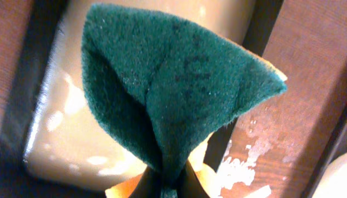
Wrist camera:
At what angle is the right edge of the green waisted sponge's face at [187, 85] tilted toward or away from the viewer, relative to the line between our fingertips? 2 degrees away
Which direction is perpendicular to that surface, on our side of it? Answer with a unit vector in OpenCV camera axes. (0.05, 0.02, -1.00)
